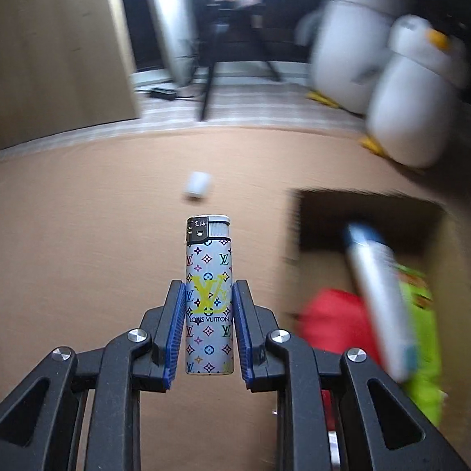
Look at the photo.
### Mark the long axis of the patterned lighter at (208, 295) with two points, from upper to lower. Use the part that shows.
(210, 214) and (206, 374)

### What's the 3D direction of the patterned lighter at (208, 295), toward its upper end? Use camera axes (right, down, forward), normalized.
x=-0.02, y=-0.94, z=0.34

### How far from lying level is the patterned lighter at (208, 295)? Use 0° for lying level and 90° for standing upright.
10°

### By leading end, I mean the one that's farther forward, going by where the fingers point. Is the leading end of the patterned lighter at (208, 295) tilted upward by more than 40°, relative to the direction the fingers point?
Yes

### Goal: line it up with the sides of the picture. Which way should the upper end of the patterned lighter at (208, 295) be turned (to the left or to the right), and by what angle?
Turn it to the left by 1°

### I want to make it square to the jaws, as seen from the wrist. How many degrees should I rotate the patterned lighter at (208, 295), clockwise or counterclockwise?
Turn it counterclockwise by 1°

